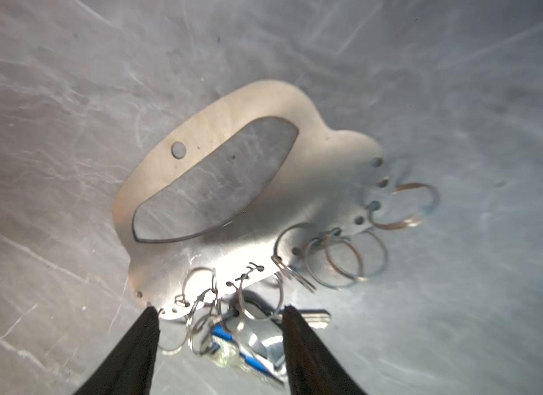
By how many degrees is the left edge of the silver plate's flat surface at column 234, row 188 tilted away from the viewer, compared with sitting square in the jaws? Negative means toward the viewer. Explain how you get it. Normal (right, down, forward): (-0.03, 0.26, -0.96)
Line between the fingertips: (0.97, -0.01, 0.24)
Result: 15
